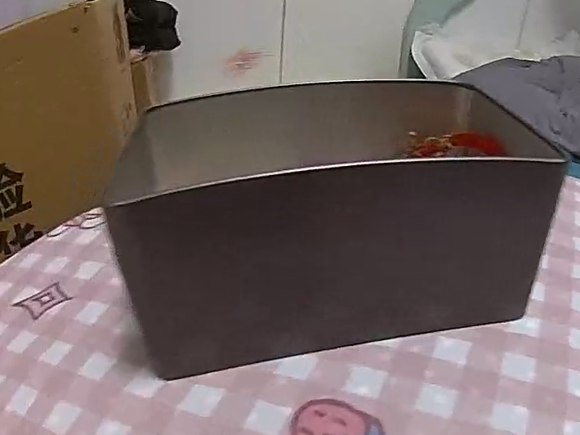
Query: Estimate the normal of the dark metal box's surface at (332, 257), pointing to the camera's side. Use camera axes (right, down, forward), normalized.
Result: [0.13, 0.49, -0.86]
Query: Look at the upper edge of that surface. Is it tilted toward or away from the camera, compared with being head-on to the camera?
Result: toward the camera
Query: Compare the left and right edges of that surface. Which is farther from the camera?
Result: the right edge
